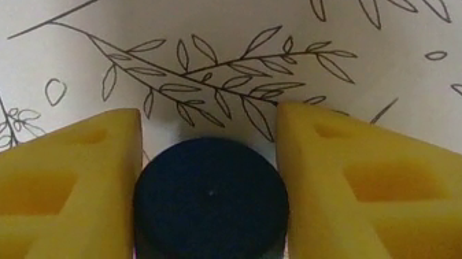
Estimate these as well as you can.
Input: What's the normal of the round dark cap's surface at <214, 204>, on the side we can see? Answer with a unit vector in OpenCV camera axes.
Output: [0.03, -0.54, -0.84]
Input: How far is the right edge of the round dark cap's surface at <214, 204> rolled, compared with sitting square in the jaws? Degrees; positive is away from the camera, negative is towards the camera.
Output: 1
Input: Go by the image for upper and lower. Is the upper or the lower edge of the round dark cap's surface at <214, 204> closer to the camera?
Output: Lower
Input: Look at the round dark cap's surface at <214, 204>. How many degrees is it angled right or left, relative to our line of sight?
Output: Right by 1°
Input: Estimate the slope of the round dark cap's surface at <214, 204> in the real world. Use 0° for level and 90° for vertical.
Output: 77°
